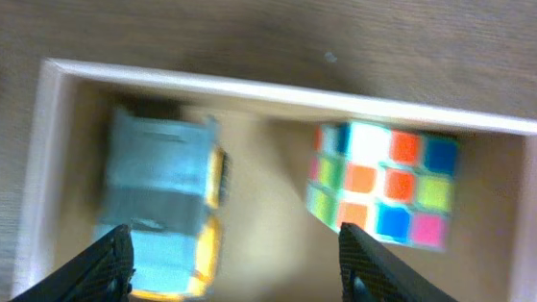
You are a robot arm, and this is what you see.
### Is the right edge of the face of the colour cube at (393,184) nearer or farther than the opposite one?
Farther.

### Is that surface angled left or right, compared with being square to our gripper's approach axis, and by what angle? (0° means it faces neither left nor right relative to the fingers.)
Right by 1°.

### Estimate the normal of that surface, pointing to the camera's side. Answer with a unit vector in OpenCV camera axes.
[0.14, 0.06, -0.99]

